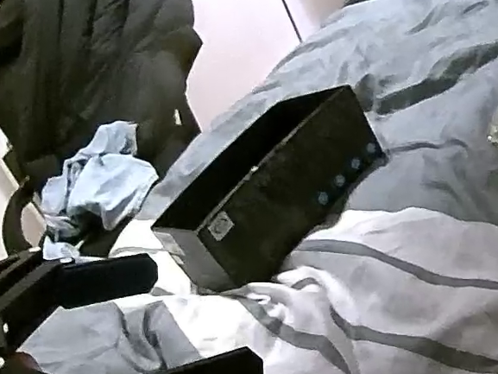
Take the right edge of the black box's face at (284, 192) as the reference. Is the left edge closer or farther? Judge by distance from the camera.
closer

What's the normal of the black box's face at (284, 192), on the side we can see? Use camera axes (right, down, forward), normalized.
x=0.45, y=-0.03, z=-0.89

